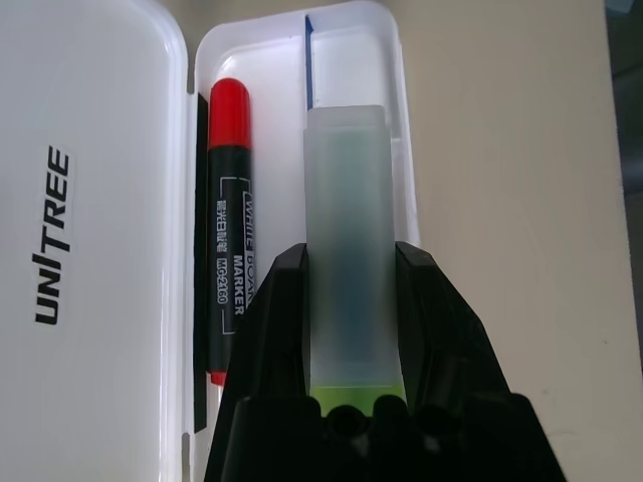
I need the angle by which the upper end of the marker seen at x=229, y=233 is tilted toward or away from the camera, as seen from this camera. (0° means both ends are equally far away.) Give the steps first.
Ends: upper x=235, y=79; lower x=224, y=385
Axis, lower to upper (right, down, forward): (-0.01, -0.98, 0.21)
Result: 15 degrees away.
